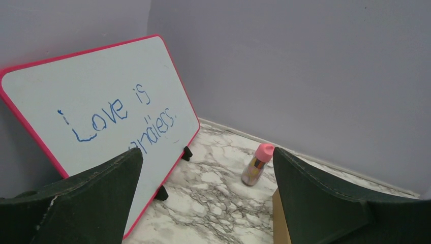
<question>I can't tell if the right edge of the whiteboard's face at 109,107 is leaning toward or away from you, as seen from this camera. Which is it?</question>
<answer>Away from me</answer>
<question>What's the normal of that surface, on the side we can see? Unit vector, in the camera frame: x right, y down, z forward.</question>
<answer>x=0.90, y=-0.20, z=-0.39</answer>
